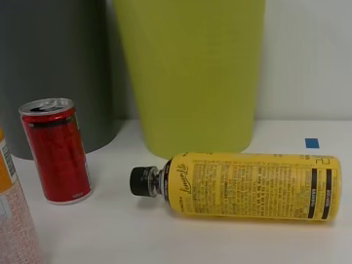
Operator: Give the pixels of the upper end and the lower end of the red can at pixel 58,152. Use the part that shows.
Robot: 43,99 and 73,202
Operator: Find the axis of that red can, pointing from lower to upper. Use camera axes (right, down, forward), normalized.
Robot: [-0.11, -0.94, -0.33]
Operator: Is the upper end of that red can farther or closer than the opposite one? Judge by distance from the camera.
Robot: Closer
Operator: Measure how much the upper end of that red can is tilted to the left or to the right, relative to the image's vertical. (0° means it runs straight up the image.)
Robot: 17 degrees left
